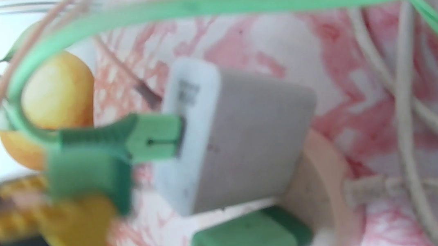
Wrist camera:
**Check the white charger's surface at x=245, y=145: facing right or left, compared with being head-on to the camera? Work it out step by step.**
Normal (right, down, forward): x=0.55, y=0.36, z=-0.76
Result: Right

